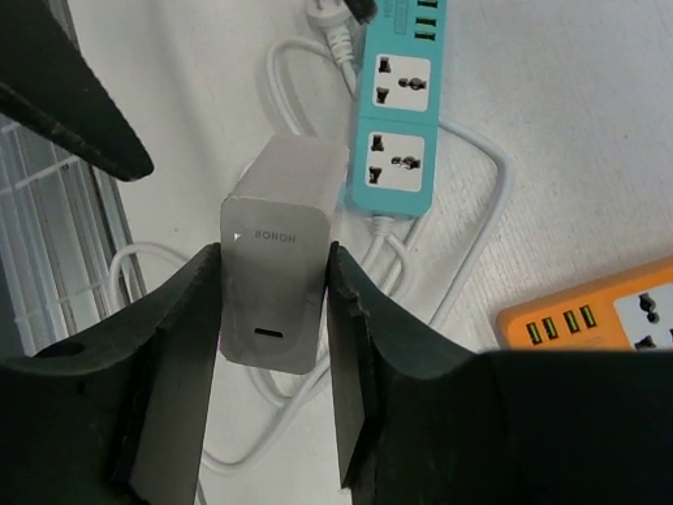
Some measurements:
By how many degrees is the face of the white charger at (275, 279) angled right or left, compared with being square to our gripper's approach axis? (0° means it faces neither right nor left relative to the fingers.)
12 deg left
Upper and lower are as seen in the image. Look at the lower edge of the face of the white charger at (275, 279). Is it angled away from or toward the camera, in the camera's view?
Away
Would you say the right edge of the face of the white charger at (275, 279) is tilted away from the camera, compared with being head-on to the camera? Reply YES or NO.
NO
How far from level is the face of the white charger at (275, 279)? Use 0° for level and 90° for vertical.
25 deg
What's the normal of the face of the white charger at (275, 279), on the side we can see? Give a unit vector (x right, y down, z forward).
(-0.11, 0.46, -0.88)
